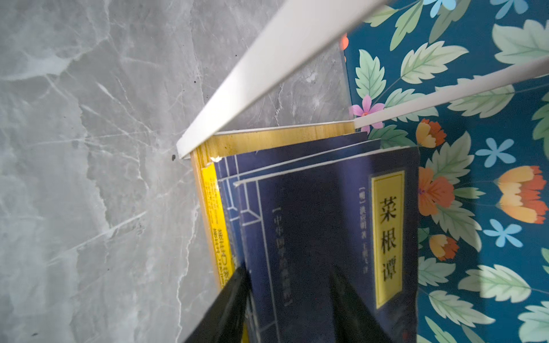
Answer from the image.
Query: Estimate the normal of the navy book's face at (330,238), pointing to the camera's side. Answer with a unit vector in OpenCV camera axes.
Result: [0.42, 0.11, -0.90]
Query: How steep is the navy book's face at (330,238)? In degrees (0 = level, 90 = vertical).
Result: 13°
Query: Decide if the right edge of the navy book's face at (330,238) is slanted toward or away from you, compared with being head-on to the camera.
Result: Away from me
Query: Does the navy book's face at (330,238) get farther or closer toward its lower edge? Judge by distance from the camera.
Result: Farther
